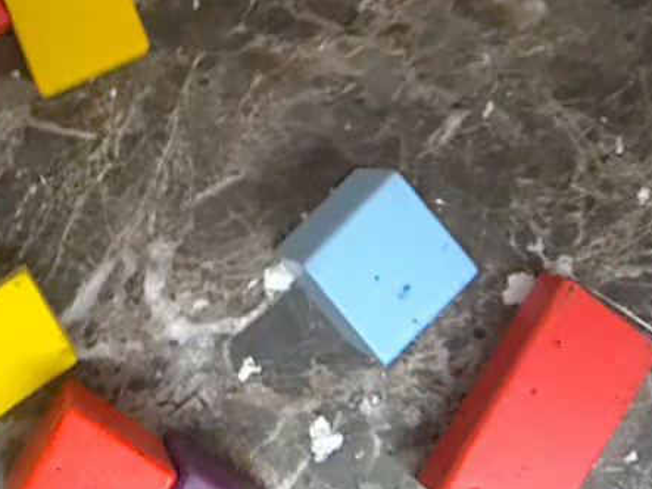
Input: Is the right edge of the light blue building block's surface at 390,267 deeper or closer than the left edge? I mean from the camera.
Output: Deeper
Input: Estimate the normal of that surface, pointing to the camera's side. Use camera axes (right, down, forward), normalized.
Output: [0.30, 0.09, -0.95]
